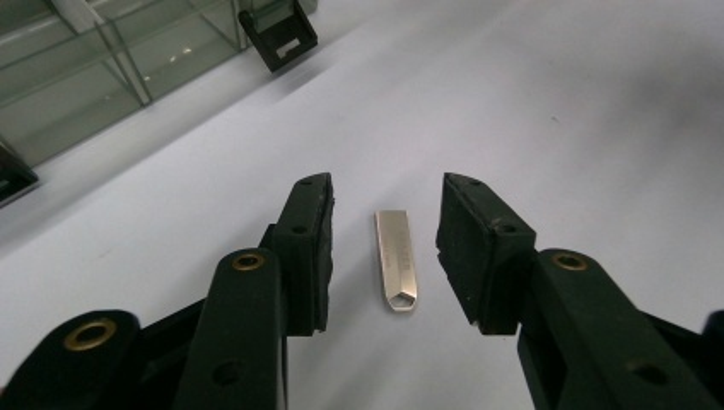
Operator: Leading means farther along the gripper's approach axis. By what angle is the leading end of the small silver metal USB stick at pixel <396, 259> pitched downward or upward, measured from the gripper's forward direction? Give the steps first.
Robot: Ends: upper <389, 209>; lower <403, 312>
Axis, lower to upper (right, down, forward): x=-0.10, y=-0.92, z=0.39
Fingers: x=0.00, y=-0.30, z=0.95
Result: Upward by 50 degrees
